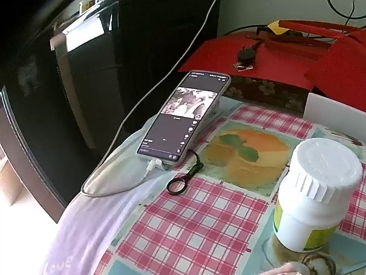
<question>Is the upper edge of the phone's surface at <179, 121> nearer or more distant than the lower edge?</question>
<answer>more distant</answer>
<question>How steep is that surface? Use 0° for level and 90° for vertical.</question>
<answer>22°</answer>
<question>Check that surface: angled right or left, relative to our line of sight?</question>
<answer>left</answer>
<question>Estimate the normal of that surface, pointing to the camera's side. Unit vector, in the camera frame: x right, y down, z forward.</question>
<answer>[-0.29, -0.52, -0.80]</answer>
